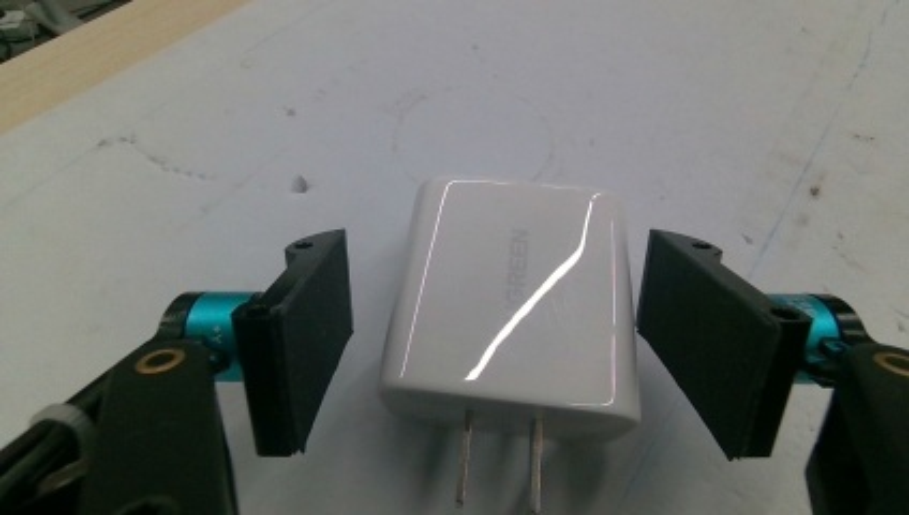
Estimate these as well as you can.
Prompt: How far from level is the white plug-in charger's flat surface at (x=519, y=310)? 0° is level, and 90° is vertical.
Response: 1 degree

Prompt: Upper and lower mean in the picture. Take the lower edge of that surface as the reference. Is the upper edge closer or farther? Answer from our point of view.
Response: farther

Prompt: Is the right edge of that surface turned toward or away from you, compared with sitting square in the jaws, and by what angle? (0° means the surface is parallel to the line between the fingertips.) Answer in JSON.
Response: {"direction": "none", "degrees": 0}

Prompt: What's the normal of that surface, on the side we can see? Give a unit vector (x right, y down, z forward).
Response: (0.00, -0.50, -0.86)

